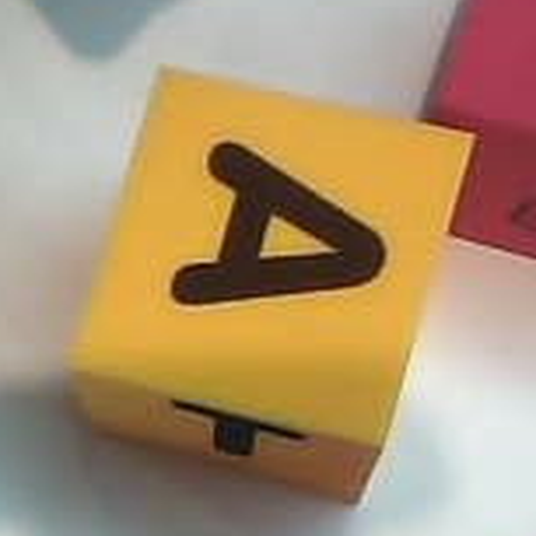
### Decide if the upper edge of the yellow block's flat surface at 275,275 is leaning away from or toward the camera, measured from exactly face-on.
Away

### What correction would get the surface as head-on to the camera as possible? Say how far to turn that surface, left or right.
Turn it 1 degree left

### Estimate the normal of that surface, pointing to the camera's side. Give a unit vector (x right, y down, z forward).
(0.01, -0.30, -0.95)

